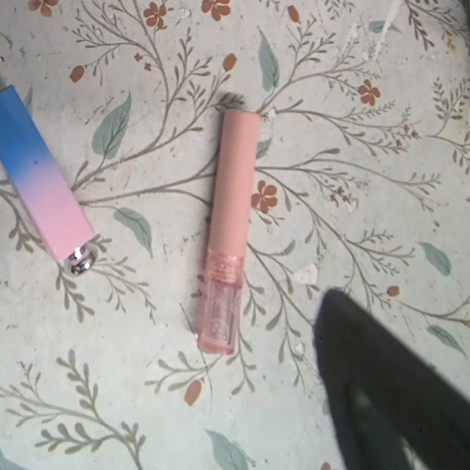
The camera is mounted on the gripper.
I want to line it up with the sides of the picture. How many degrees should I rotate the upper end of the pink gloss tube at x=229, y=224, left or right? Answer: Turn it left by 7 deg
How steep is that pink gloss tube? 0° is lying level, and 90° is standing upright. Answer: 4 deg
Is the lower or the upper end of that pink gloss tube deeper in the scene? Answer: Lower
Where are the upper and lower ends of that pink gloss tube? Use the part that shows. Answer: x=243, y=109 and x=213, y=354
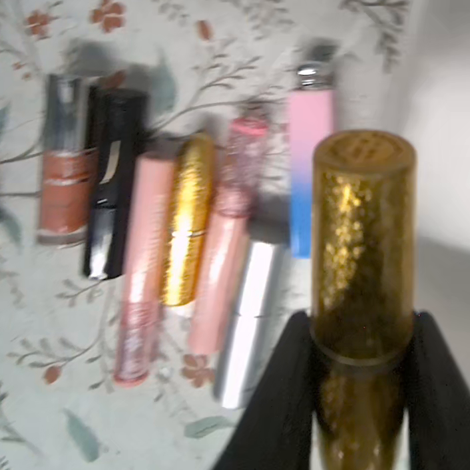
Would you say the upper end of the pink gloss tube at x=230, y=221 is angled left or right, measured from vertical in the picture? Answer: Right
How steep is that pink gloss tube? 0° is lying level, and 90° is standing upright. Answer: 3 deg
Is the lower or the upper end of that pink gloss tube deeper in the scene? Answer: Lower
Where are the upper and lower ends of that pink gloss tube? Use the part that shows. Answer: x=252, y=107 and x=204, y=355
